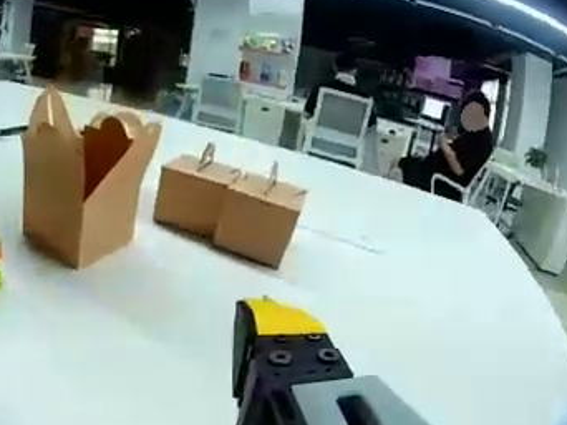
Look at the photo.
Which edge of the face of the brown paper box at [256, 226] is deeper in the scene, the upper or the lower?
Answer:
the lower edge
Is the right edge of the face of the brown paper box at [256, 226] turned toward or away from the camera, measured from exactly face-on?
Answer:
toward the camera
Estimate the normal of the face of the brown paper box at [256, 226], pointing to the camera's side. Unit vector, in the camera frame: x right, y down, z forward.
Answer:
(-0.19, 0.28, -0.94)
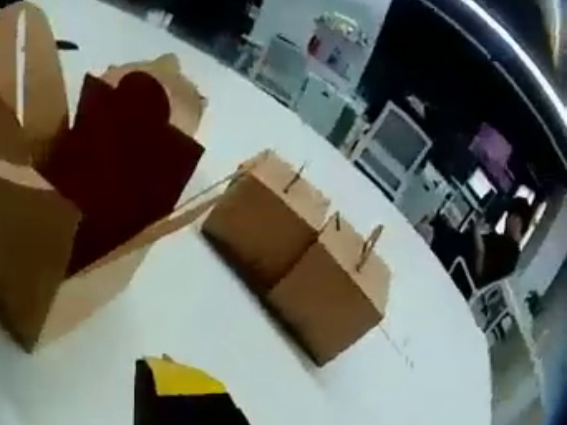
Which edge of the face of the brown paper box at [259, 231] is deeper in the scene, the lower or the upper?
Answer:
the lower edge
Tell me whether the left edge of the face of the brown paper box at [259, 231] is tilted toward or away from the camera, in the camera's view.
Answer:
away from the camera
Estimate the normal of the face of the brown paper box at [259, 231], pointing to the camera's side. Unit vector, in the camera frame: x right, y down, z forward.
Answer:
(-0.29, 0.26, -0.92)
